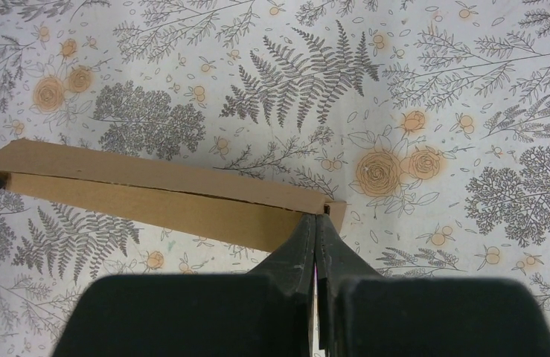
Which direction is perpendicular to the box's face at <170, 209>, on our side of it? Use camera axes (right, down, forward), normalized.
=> [-0.33, 0.32, -0.89]
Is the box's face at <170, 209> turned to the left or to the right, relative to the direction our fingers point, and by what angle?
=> left by 13 deg
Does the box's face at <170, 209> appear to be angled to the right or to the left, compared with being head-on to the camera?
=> left
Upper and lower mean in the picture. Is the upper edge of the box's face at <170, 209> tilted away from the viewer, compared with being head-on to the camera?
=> no
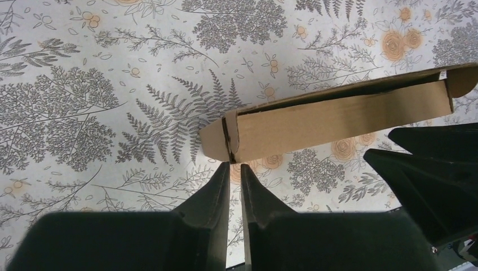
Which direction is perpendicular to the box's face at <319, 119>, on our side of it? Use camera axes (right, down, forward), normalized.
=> [0.29, 0.03, -0.96]
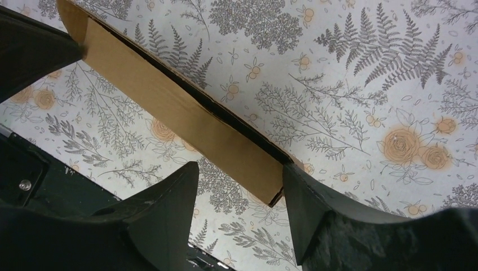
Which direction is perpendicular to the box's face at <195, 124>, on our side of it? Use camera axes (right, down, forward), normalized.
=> [-0.20, 0.14, -0.97]
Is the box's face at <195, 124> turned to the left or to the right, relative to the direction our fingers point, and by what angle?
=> left by 14 deg
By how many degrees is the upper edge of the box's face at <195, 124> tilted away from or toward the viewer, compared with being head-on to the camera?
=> toward by 6 deg
